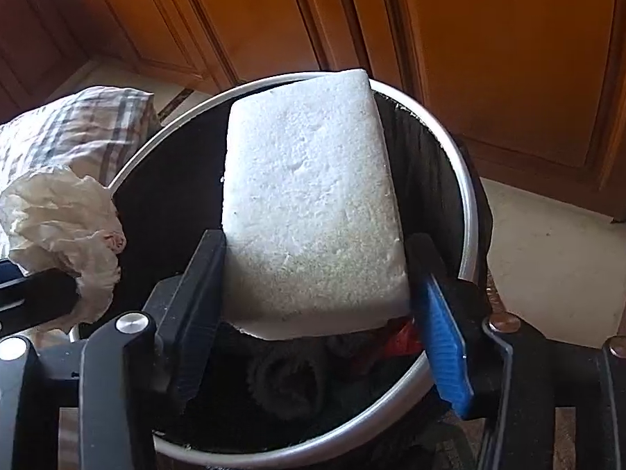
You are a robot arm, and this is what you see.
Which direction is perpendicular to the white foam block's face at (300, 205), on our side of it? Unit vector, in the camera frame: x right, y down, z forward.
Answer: x=-0.26, y=-0.40, z=-0.88
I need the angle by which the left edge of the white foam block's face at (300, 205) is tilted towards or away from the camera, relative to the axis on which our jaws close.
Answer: Away by 16 degrees.
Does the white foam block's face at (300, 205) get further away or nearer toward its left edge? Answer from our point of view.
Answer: Further away.
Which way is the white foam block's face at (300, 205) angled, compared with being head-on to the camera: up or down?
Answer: Up.
